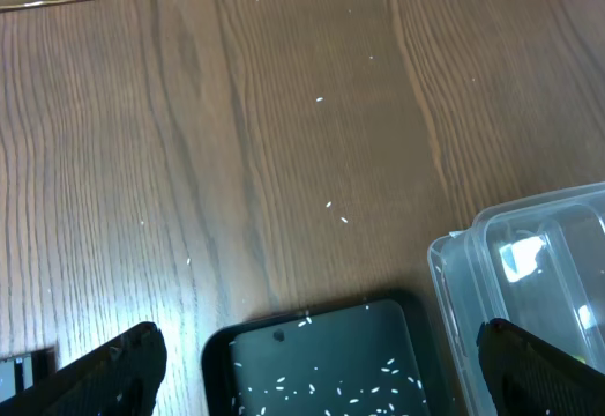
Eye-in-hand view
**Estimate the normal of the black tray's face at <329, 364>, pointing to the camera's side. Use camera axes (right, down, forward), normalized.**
(0.03, -0.22, -0.98)

